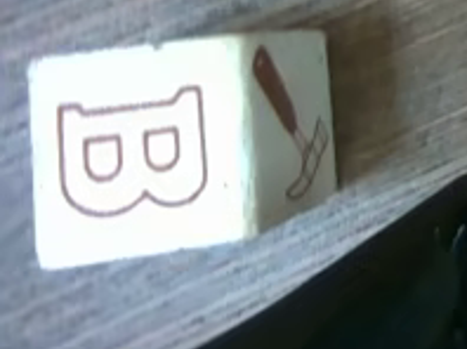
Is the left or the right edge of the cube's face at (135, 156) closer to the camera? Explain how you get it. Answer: Normal (right, down, forward): [-0.44, 0.18, -0.88]
Result: the right edge
